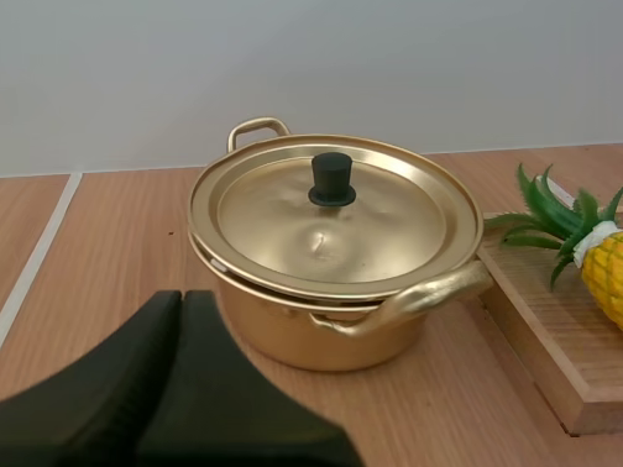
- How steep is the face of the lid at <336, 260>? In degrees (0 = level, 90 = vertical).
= 1 deg
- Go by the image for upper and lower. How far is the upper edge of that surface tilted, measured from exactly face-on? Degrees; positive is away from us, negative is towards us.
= 51
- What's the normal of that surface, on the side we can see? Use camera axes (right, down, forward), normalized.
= (0.05, -0.81, -0.59)
